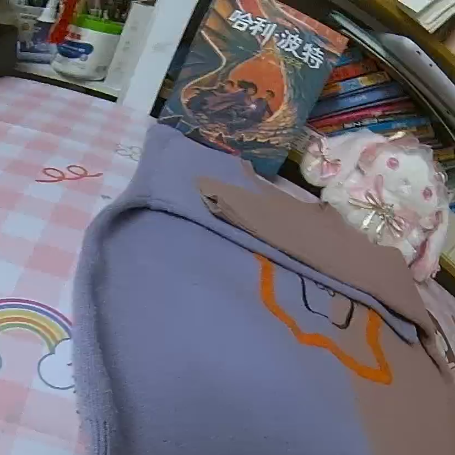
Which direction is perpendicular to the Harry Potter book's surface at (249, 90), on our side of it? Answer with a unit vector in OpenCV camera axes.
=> (-0.02, 0.25, -0.97)
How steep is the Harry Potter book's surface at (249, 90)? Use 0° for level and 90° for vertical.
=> 77 degrees
